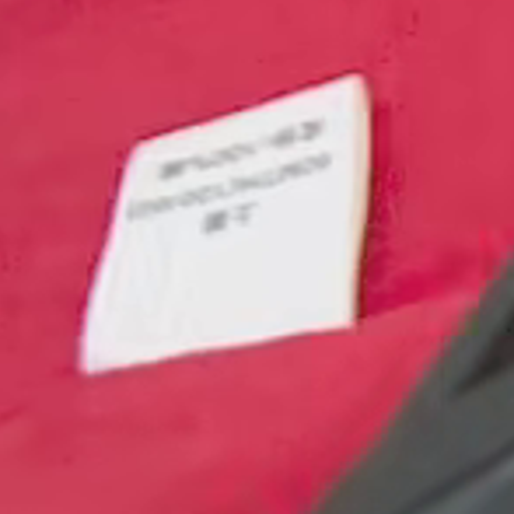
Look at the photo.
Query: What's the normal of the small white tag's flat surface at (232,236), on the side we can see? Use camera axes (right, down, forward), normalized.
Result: (-0.46, -0.55, -0.70)
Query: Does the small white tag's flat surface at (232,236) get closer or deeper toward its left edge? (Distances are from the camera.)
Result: Deeper.
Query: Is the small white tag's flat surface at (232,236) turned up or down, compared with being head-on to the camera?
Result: Up.
